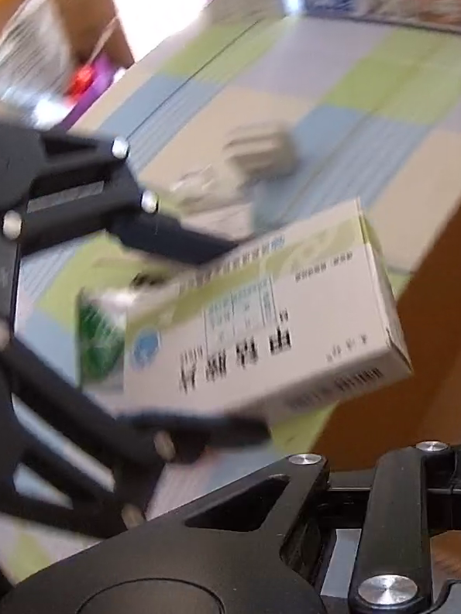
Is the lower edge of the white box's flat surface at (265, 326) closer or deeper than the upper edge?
closer
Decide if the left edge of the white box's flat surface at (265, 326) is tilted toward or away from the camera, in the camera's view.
away
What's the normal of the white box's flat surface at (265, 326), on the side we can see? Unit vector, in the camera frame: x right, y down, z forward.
[-0.53, -0.48, -0.70]
